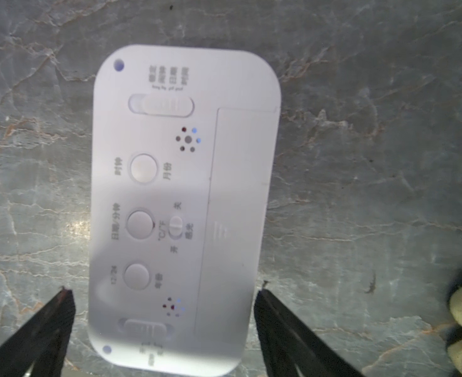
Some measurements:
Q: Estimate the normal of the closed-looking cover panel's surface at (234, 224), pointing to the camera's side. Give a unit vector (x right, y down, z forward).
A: (0.24, 0.14, -0.96)
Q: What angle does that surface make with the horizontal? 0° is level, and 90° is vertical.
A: 1 degree
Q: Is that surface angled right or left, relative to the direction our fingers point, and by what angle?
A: 4 degrees left
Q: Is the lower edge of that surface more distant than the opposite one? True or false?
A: True
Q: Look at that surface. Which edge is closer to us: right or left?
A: Left
